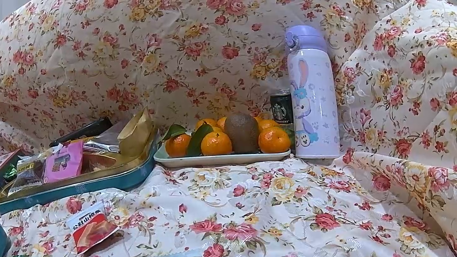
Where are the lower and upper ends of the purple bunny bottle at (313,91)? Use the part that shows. (317,159) and (303,24)
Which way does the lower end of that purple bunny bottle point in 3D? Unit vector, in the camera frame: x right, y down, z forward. x=0.05, y=1.00, z=-0.08
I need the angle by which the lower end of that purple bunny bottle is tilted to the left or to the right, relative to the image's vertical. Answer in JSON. {"direction": "right", "degrees": 6}
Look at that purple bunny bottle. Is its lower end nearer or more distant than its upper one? nearer
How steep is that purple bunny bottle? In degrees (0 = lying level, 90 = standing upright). 68 deg
